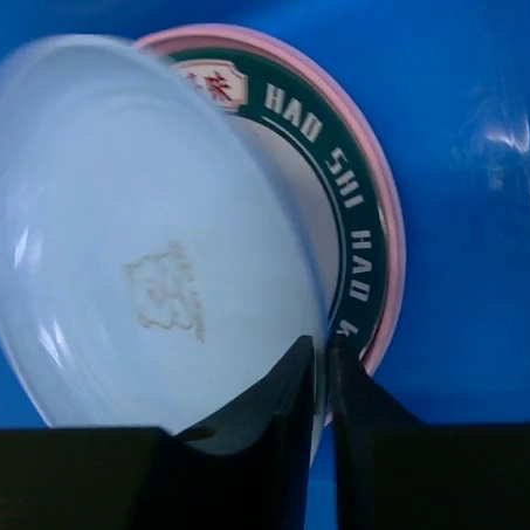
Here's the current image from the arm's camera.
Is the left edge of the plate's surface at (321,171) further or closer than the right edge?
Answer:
Further
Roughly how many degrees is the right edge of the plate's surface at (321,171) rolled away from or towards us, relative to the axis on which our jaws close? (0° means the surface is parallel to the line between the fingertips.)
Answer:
14 degrees towards
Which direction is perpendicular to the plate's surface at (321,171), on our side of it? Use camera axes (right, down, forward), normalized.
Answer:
x=-0.39, y=0.16, z=-0.91
